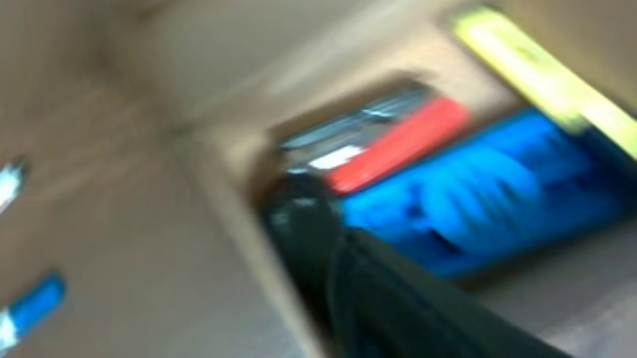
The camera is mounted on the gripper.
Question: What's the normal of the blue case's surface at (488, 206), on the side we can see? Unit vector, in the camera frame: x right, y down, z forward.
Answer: x=0.06, y=-0.11, z=-0.99

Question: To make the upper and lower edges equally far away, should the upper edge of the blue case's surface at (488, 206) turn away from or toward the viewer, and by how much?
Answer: Turn it toward the viewer by 5 degrees.

